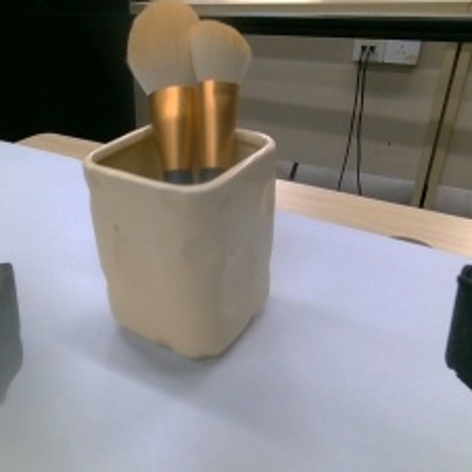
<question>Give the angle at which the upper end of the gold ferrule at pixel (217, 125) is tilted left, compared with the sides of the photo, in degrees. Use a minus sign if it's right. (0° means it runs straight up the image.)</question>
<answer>-1</answer>
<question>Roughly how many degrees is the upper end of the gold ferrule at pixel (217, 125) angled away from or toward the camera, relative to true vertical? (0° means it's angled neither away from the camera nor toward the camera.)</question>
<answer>away by 20 degrees</answer>
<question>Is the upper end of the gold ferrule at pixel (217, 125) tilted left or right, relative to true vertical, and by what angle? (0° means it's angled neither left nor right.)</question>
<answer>right by 3 degrees</answer>
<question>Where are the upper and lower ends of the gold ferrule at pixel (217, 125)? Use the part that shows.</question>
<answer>(218, 80) and (217, 168)</answer>
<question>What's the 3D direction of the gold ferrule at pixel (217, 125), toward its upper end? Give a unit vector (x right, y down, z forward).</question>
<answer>x=0.03, y=-0.98, z=-0.18</answer>
